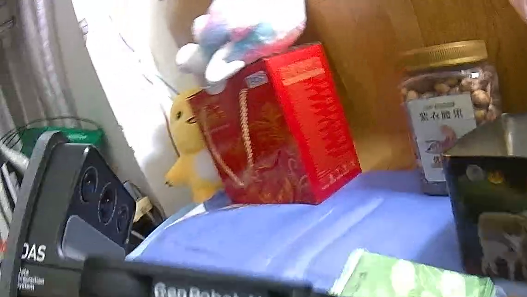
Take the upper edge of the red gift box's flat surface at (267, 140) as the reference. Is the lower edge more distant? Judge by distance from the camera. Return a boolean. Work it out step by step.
Normal (right, down, forward): [-0.68, 0.38, -0.62]
Result: True
